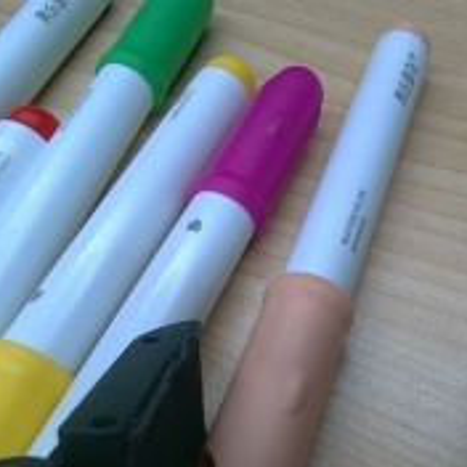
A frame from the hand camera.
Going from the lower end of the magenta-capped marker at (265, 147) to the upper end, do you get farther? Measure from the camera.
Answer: Yes.
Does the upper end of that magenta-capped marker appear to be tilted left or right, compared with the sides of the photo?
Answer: Right.
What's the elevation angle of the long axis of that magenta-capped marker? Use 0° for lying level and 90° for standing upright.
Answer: 1°.
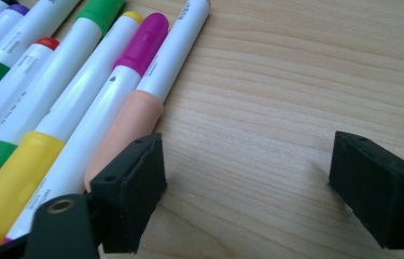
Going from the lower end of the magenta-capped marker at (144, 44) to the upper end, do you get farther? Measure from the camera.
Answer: Yes.
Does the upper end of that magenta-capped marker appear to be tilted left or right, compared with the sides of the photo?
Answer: Right.
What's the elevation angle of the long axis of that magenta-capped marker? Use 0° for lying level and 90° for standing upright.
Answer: 1°.
